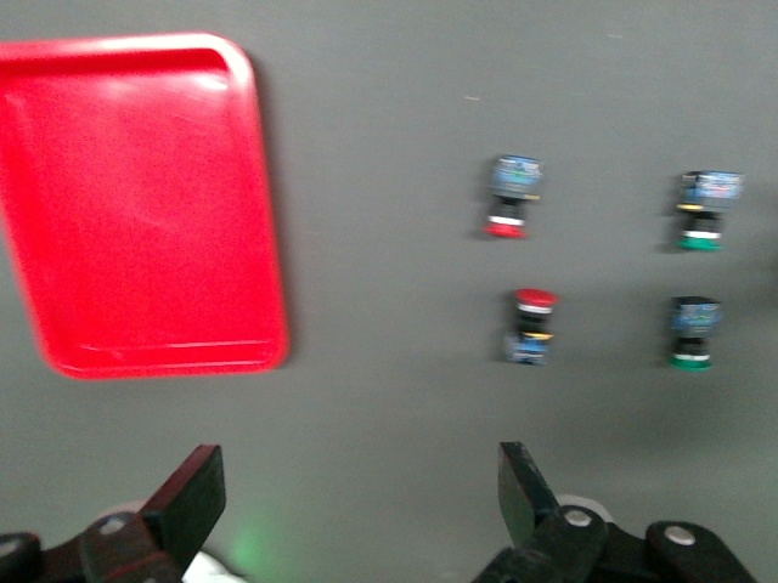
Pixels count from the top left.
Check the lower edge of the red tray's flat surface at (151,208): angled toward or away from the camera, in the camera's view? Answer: Away.
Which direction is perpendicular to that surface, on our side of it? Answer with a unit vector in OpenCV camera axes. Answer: (-0.01, 0.28, -0.96)
